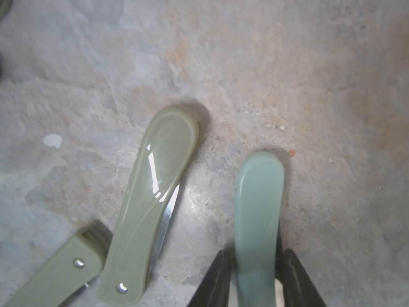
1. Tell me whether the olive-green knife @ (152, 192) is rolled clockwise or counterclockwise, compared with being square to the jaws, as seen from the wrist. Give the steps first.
Ends: upper (179, 106); lower (115, 306)
Axis, lower to upper (right, down, forward): (0.34, -0.90, -0.29)
Fingers: (0.25, -0.46, 0.85)
Result: Clockwise
